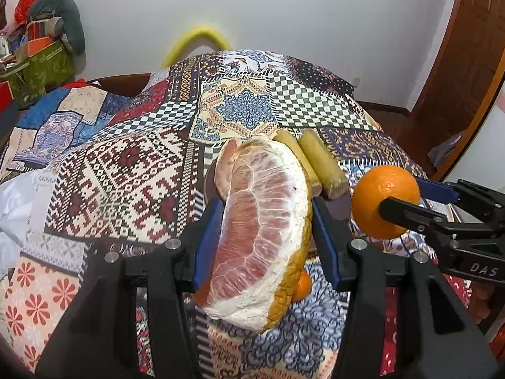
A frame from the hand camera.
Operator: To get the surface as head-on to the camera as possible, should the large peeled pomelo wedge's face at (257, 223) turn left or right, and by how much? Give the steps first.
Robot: Normal (right, down, forward): (-0.36, -0.50, -0.79)
Result: turn it 22 degrees right
